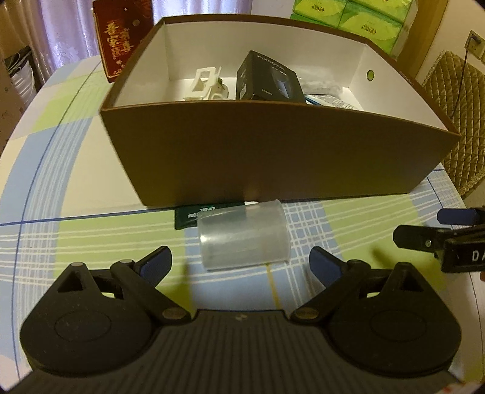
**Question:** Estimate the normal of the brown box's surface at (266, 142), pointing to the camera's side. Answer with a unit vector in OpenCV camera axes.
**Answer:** x=0.10, y=0.86, z=-0.50

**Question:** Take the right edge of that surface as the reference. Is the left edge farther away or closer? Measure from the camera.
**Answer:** closer

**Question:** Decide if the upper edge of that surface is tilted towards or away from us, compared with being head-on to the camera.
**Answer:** towards

